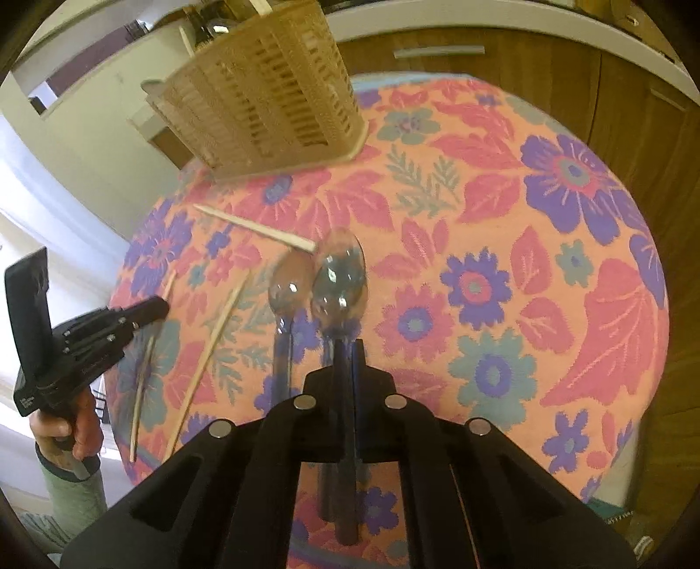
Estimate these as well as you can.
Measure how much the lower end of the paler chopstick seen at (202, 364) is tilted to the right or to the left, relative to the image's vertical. 23° to the left.
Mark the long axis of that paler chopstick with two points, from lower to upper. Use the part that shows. (167, 462) and (248, 269)
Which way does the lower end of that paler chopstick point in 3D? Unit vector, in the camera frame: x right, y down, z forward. x=-0.40, y=0.87, z=-0.28
